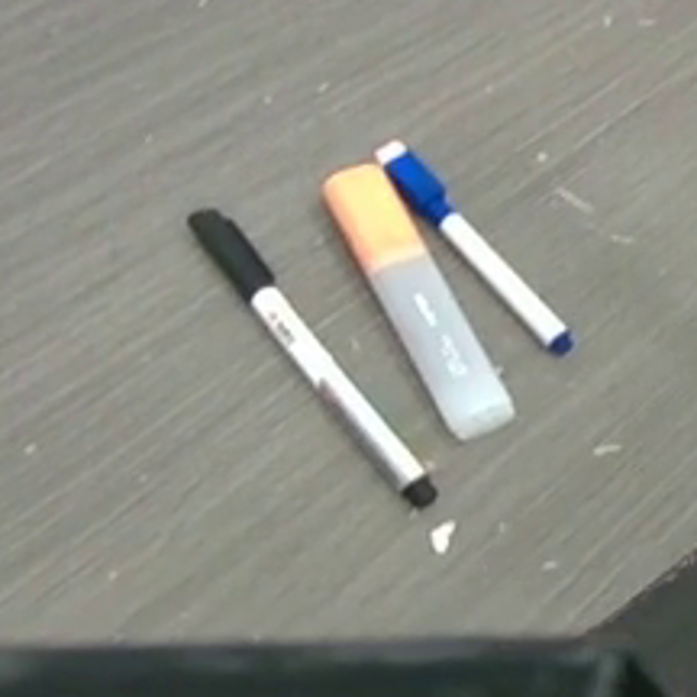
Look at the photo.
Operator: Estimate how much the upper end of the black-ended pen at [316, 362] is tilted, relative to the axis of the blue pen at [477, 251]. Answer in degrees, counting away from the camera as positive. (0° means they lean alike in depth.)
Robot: 4
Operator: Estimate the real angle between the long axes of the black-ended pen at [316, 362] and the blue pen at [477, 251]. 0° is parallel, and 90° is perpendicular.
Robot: 5°
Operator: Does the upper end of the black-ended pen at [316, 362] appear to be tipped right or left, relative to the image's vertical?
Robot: left
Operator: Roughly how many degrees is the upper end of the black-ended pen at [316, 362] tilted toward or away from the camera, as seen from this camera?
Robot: away from the camera by 28°
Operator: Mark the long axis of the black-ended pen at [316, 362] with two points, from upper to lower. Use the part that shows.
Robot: [197, 211] and [428, 504]
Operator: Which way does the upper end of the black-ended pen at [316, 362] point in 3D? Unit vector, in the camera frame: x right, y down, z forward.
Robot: x=-0.53, y=-0.72, z=0.46
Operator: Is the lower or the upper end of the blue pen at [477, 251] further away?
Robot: the upper end
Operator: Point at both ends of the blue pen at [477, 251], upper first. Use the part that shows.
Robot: [381, 147] and [567, 351]
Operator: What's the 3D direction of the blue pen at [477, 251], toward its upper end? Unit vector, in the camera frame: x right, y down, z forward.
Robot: x=-0.58, y=-0.72, z=0.39
